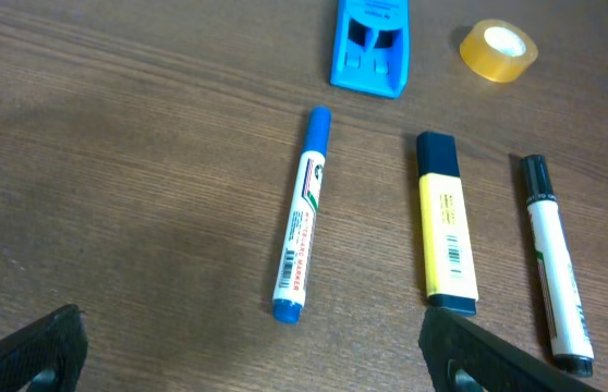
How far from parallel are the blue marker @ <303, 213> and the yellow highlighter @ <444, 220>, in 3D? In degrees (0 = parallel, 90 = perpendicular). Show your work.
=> Ends: upper <322, 107>; lower <283, 322>
Axis, lower to upper (right, down, forward): x=0.15, y=-0.84, z=0.52
Other ends: upper <436, 130>; lower <452, 314>
Other axis, lower to upper: x=0.10, y=-0.87, z=0.48
Result: 4 degrees
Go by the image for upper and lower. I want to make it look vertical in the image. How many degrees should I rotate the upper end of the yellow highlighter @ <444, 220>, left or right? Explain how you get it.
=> Ends: upper <436, 130>; lower <452, 314>
Result: turn it 5 degrees right
